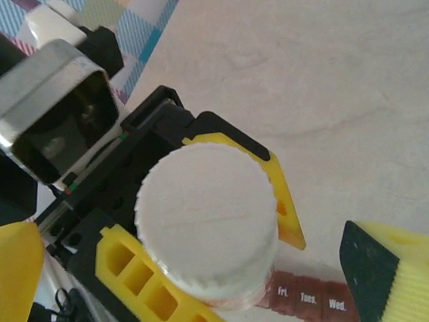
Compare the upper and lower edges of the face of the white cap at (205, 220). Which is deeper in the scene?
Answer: the upper edge
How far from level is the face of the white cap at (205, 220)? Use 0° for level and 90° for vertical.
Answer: 37 degrees
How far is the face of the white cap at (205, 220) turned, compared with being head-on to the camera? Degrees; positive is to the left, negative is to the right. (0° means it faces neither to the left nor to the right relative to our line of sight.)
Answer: 5
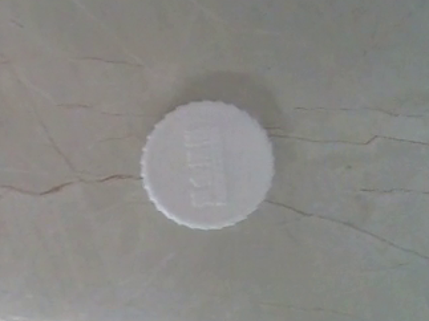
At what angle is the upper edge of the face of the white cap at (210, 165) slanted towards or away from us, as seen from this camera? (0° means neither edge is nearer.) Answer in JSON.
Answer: {"direction": "towards", "degrees": 3}
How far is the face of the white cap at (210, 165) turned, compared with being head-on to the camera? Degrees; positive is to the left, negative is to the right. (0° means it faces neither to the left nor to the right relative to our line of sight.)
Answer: -1
